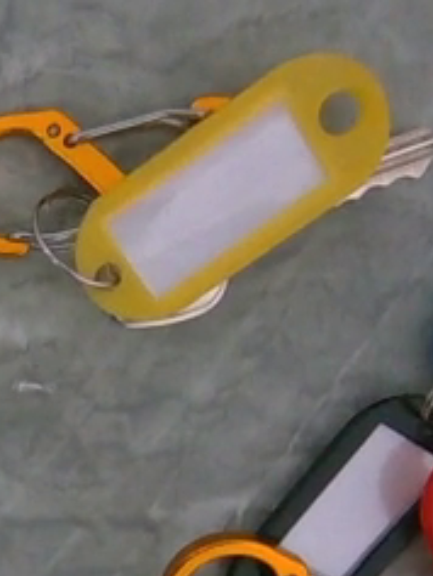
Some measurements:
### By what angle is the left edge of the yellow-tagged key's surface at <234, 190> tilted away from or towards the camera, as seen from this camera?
17° towards

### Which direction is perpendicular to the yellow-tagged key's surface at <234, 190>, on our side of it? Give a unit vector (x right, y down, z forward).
x=0.28, y=-0.02, z=-0.96

